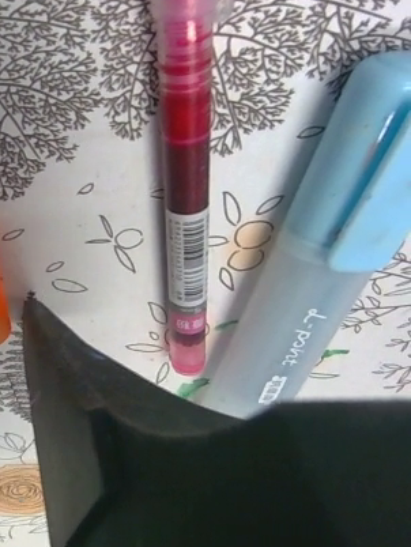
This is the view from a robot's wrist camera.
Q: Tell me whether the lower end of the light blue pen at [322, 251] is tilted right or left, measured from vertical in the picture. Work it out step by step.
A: Ends: lower [246, 425]; upper [410, 52]
Result: Left.
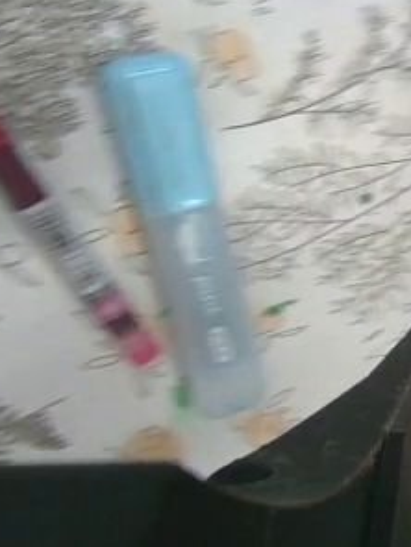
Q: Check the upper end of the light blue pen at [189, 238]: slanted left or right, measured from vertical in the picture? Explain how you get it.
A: Ends: upper [140, 54]; lower [236, 412]
Result: Left.
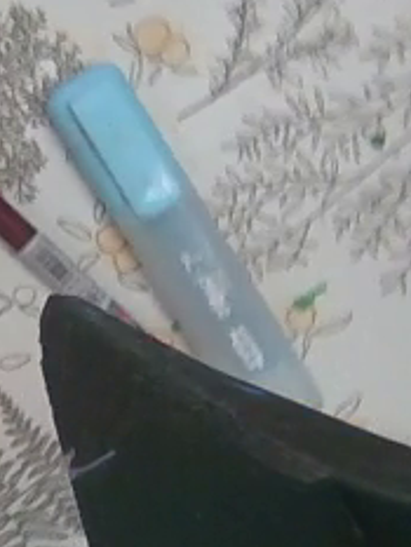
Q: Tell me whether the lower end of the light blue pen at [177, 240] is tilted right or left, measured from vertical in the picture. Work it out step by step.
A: Ends: lower [294, 417]; upper [70, 79]
Result: Right.
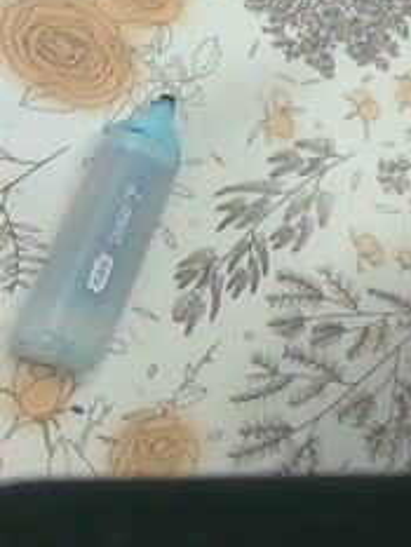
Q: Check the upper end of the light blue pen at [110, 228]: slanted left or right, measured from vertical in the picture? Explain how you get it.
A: Ends: upper [166, 96]; lower [51, 369]
Result: Right.
